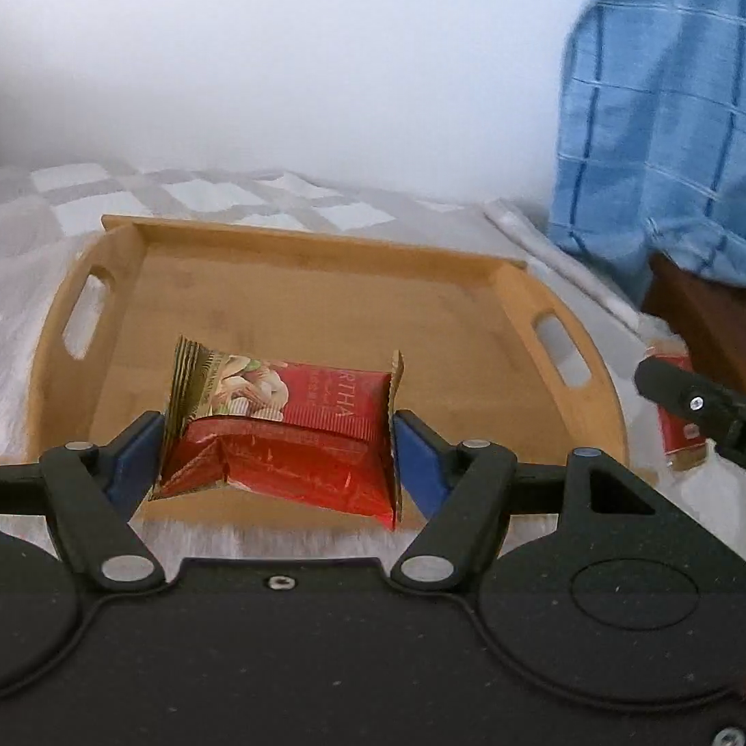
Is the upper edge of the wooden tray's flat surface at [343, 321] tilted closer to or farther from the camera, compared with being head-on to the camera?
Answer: farther
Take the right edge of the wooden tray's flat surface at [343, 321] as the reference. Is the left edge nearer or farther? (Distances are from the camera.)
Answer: nearer
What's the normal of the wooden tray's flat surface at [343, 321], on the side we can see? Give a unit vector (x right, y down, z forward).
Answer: [0.24, -0.70, -0.67]
